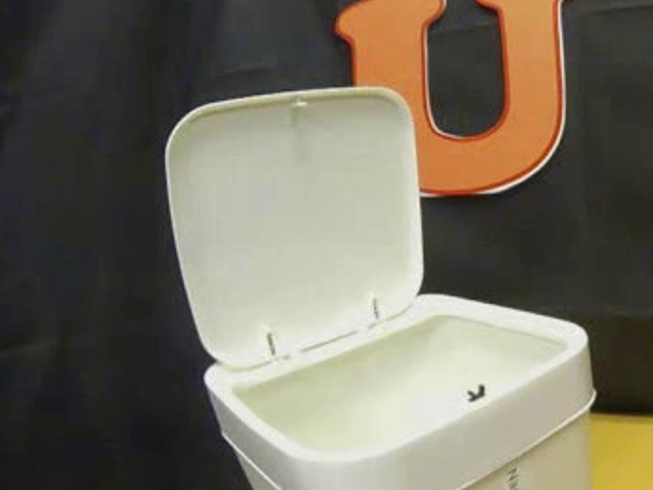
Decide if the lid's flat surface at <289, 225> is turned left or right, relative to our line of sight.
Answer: Right
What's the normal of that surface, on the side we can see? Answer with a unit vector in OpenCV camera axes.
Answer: (0.53, 0.13, -0.84)
